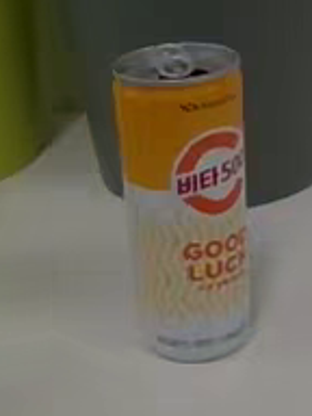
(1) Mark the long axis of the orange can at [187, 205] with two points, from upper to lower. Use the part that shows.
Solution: [170, 43] and [203, 360]
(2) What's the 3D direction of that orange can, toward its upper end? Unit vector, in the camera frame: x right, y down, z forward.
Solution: [-0.11, -0.90, -0.43]
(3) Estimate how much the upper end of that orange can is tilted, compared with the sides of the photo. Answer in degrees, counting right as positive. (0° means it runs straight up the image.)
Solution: -6
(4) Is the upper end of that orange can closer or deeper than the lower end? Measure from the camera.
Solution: Closer.
